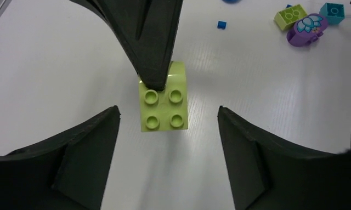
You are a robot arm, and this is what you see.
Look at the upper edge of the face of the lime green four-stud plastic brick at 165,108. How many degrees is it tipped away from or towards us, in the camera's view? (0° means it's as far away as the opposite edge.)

5 degrees towards

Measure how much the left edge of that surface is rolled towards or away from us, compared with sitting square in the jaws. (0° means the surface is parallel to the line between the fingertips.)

1 degree towards

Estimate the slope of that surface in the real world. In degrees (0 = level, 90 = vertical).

19 degrees

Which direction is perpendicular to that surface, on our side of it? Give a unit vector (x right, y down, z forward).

x=0.01, y=0.07, z=-1.00

